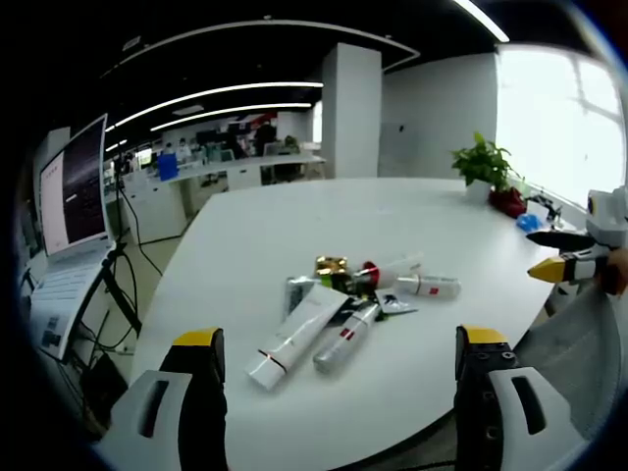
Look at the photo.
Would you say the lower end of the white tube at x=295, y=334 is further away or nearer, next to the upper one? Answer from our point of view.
Nearer.
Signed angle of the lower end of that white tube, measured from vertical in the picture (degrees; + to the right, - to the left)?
-38
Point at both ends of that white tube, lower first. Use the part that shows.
x=257, y=382 and x=333, y=285
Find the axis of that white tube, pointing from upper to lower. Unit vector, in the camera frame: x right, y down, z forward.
x=-0.49, y=0.39, z=-0.78
